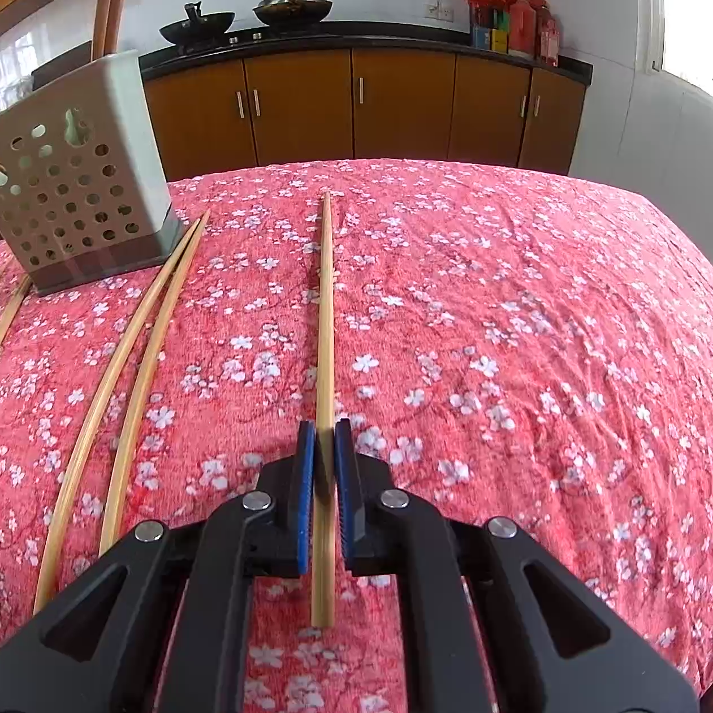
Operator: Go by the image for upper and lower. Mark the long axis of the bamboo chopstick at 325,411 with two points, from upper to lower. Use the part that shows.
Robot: 327,191 and 323,627
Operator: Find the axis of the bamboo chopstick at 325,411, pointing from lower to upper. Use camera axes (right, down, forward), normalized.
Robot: (-0.05, -0.78, 0.62)
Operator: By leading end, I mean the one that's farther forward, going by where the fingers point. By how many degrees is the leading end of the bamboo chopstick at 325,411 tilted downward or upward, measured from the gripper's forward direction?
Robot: Upward by 35°
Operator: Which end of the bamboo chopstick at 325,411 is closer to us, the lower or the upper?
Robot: The lower end
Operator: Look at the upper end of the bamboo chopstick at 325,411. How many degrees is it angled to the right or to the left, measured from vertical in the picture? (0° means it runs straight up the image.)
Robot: To the right by 1°
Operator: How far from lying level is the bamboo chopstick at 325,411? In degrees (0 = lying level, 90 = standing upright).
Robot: 0°
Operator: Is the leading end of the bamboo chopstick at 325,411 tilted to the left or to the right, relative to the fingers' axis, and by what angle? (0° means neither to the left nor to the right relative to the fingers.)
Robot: To the right by 1°
